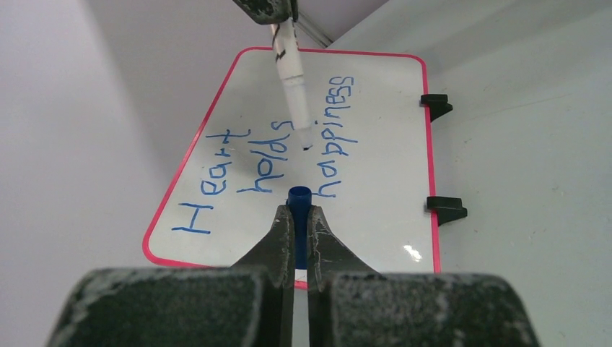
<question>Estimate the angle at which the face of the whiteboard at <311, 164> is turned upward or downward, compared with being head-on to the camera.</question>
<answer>up by 37°</answer>
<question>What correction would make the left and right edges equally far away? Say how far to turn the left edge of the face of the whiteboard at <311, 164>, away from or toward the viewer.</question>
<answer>turn it toward the viewer by 4°</answer>
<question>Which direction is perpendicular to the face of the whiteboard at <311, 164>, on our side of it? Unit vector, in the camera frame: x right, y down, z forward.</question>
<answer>x=-0.07, y=-0.58, z=-0.81</answer>
